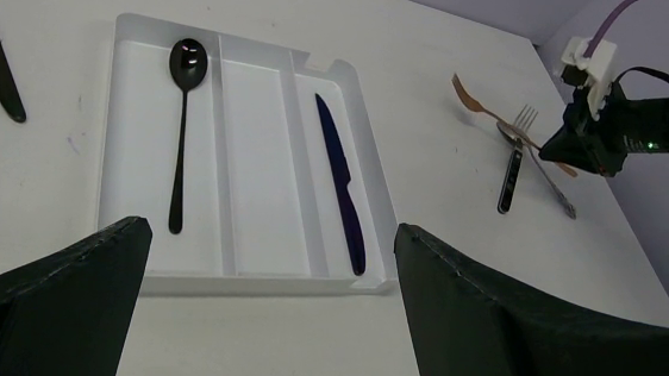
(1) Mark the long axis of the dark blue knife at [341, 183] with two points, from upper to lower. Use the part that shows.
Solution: [321, 93] and [362, 274]
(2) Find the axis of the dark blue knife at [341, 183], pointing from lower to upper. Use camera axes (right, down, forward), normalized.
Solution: [-0.19, -0.87, 0.46]
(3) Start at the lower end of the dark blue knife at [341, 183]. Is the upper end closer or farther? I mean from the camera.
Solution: farther
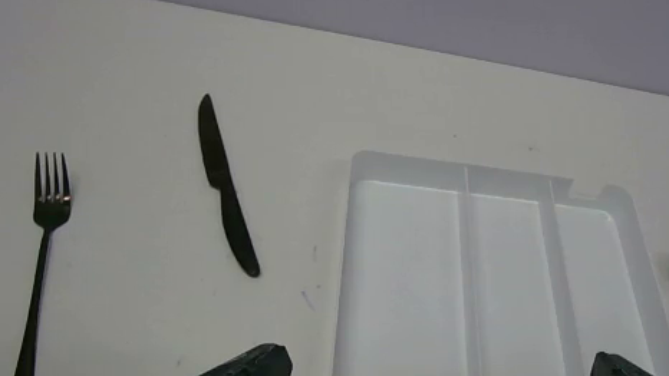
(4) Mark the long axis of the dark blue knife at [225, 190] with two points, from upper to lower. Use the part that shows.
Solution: [197, 96] and [251, 277]
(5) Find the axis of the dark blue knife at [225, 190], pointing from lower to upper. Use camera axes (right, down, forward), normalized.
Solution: [-0.28, -0.69, 0.66]
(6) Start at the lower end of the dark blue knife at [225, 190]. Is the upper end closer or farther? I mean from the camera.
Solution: farther
